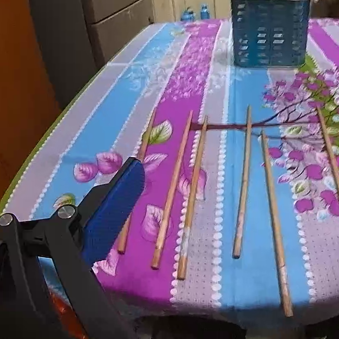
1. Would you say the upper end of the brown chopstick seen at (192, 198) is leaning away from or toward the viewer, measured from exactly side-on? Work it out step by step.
Ends: upper (206, 116); lower (180, 280)
Axis, lower to upper (right, down, forward): (0.22, -0.76, 0.61)
Result: Away.
